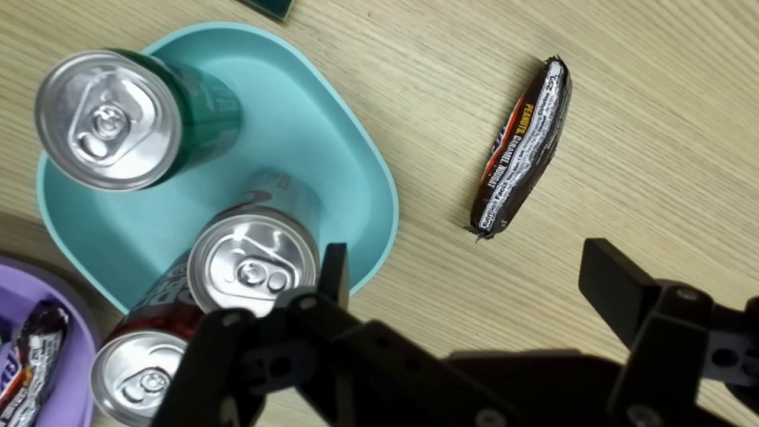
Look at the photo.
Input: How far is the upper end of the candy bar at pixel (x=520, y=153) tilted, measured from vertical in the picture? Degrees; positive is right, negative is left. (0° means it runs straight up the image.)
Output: 26
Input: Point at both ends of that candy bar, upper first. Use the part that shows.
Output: (x=566, y=59) and (x=479, y=237)
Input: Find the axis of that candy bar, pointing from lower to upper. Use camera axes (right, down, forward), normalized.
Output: [0.39, -0.90, -0.21]
